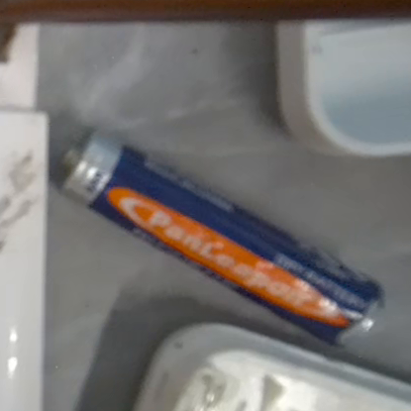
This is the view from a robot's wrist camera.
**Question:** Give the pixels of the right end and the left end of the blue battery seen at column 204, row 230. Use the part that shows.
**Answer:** column 370, row 325 and column 66, row 152

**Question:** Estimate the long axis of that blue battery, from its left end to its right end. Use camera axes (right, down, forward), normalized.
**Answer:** [0.81, 0.50, 0.32]

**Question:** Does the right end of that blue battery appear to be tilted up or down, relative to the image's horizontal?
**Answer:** Down

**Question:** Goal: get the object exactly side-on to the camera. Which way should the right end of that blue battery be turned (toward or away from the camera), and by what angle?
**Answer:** Turn it toward the camera by 20 deg

